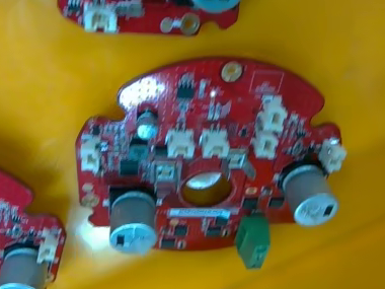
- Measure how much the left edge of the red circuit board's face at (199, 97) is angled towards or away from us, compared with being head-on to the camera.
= towards us by 10°
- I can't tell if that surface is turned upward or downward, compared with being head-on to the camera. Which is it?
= downward
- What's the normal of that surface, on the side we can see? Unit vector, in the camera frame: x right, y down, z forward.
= x=0.13, y=0.64, z=-0.76
